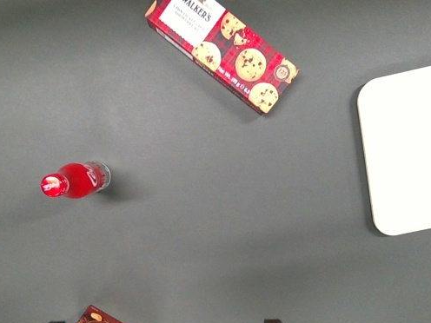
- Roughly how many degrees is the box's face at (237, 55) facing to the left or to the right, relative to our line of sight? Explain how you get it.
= Normal (right, down, forward): (0.03, 0.01, -1.00)
Result: 5° right.
